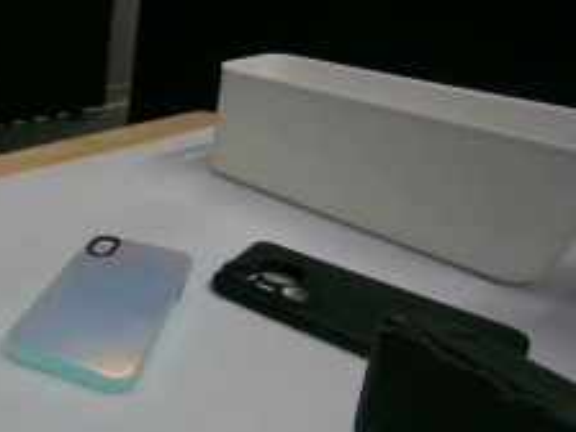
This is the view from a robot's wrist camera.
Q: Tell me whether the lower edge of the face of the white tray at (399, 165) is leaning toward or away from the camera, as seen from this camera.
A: away
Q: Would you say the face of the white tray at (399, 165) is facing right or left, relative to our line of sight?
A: left
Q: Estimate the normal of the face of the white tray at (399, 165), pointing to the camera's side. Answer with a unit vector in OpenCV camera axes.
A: x=-0.52, y=0.28, z=-0.81
